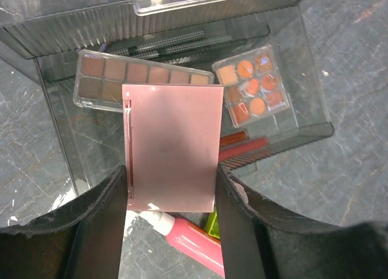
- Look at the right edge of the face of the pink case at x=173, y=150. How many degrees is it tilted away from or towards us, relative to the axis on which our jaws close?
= 0°
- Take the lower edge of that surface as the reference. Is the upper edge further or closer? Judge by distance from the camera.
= closer
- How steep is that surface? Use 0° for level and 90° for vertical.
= 21°
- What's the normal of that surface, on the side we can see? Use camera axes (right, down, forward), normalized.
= [0.08, 0.29, -0.95]
